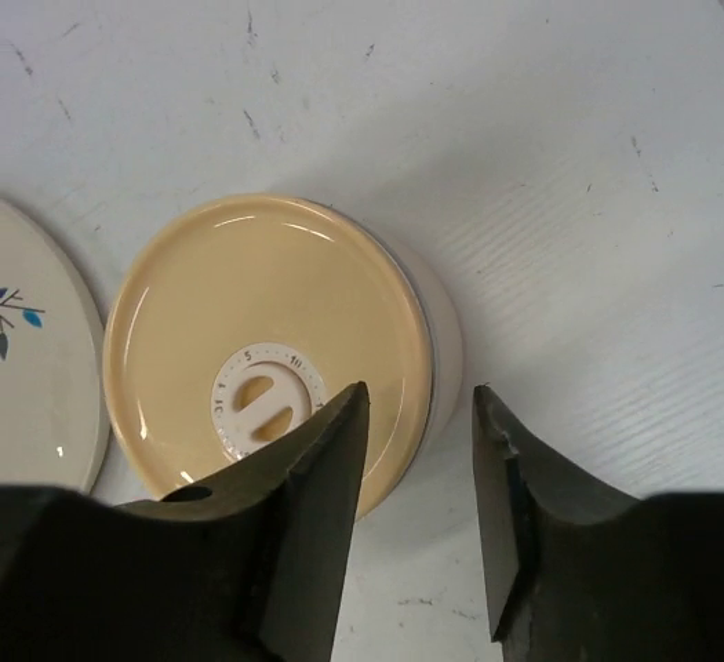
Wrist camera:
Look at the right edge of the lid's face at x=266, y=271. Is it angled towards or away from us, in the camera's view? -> Towards us.
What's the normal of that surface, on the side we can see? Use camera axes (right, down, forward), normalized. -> [-0.37, 0.03, -0.93]
